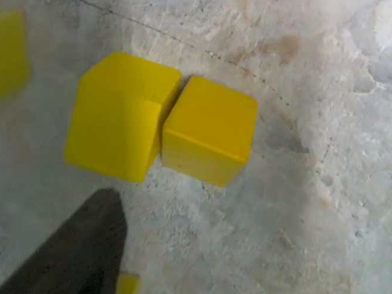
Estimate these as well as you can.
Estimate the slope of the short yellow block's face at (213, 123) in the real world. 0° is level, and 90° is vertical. 81 degrees
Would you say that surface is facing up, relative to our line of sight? yes
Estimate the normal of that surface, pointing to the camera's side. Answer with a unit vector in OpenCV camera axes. [0.24, -0.70, -0.67]
